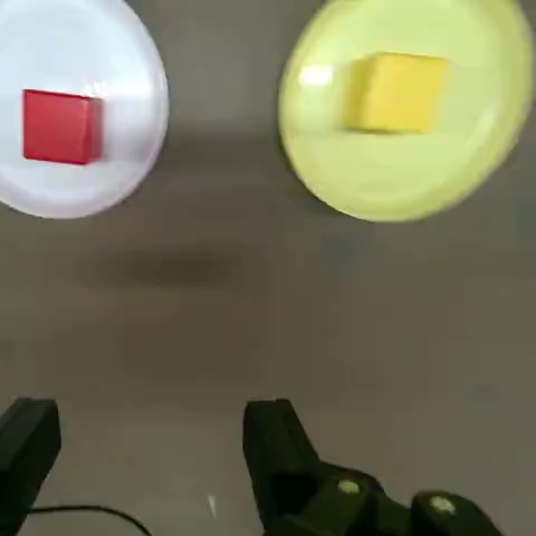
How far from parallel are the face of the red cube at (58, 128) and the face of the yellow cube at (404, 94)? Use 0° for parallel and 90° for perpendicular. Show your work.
Normal (right, down, forward): (0.18, 0.36, -0.92)
Other normal: (0.14, 0.34, -0.93)
Result: 3 degrees
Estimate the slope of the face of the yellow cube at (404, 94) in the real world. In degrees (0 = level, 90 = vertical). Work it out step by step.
Normal (right, down, forward): (0.14, 0.34, -0.93)
Up: (0.15, 0.34, -0.93)
Result: 1 degree
